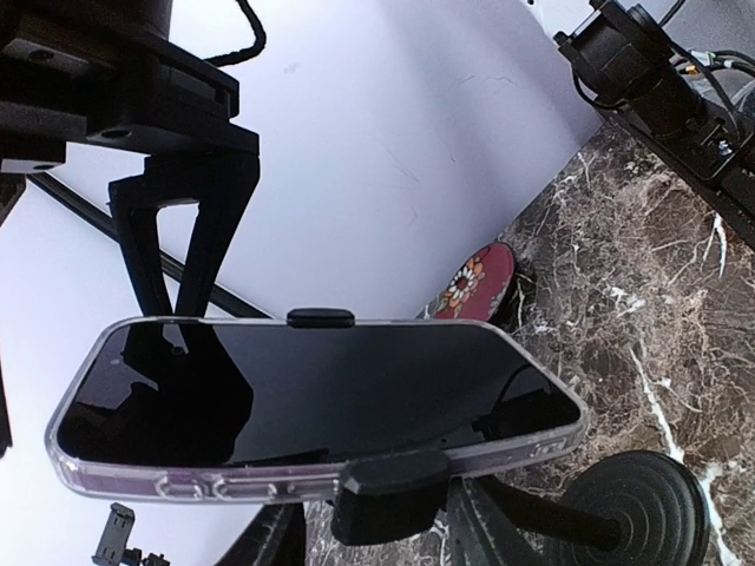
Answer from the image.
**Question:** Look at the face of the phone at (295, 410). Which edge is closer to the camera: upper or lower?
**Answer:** Lower.

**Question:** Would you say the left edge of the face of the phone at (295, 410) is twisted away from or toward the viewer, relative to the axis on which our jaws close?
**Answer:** Toward.

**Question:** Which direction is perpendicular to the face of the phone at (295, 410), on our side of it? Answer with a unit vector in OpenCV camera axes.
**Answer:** x=0.14, y=-0.92, z=-0.36

